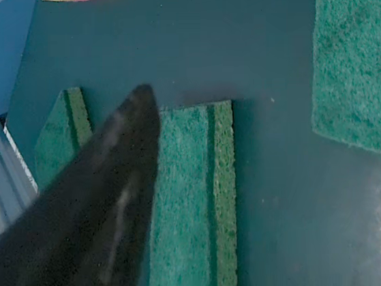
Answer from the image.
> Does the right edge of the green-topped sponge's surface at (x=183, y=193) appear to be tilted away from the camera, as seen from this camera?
nope
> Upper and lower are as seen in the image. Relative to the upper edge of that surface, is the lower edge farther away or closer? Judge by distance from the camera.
farther away
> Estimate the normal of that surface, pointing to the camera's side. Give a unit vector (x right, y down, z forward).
(-0.84, 0.09, -0.54)
